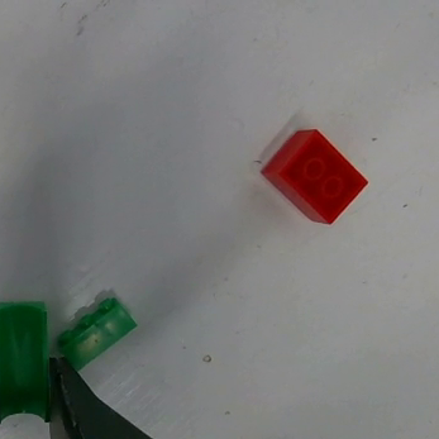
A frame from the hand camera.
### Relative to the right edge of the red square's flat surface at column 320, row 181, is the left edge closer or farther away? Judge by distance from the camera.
Closer

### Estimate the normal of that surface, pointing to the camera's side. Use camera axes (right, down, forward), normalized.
x=0.39, y=0.14, z=-0.91

